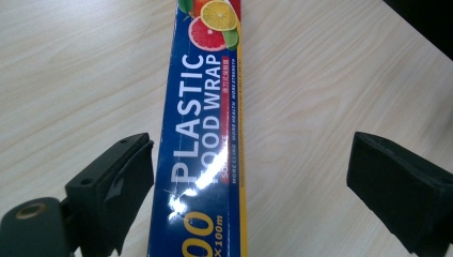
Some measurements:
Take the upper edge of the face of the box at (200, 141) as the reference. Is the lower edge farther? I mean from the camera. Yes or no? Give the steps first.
Normal (right, down, forward): (0.12, -0.38, -0.92)
Result: no
